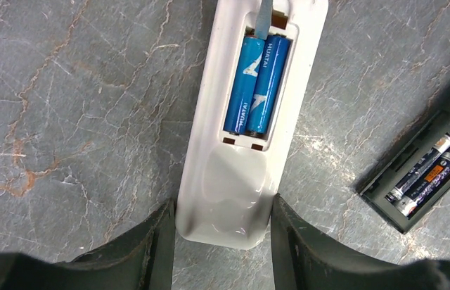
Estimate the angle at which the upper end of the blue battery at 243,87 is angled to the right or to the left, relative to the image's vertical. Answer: Right by 12°.
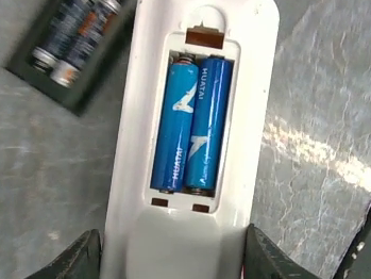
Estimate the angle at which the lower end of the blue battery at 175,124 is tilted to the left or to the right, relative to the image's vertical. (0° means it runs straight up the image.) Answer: Left by 8°.
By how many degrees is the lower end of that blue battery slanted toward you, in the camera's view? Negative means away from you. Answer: 8
